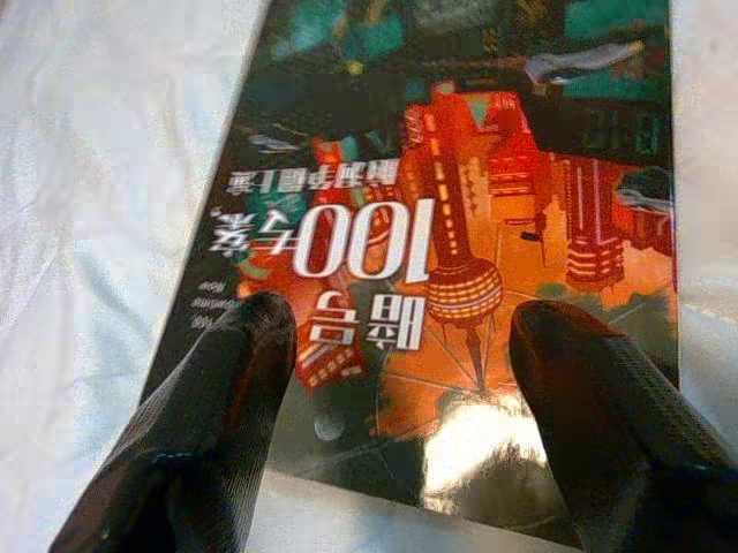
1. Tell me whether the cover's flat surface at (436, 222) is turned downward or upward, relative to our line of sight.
up
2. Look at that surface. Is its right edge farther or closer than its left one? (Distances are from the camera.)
closer
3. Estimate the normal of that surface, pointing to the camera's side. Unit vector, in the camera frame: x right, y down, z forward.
x=-0.40, y=-0.35, z=-0.85
